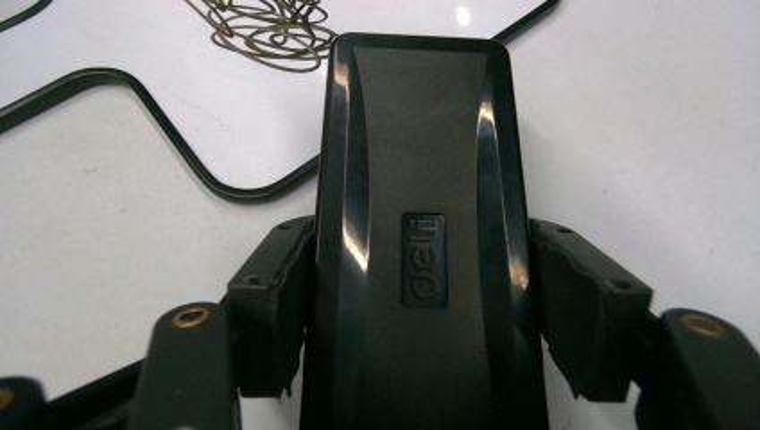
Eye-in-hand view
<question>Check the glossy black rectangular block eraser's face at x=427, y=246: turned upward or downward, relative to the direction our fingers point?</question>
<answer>up</answer>
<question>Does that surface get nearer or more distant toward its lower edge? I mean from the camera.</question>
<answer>nearer</answer>
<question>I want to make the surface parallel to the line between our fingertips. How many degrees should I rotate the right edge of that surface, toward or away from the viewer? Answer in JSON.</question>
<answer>{"turn": "away", "degrees": 1}</answer>
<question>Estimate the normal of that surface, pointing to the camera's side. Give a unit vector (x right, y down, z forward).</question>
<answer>(-0.01, -0.27, -0.96)</answer>
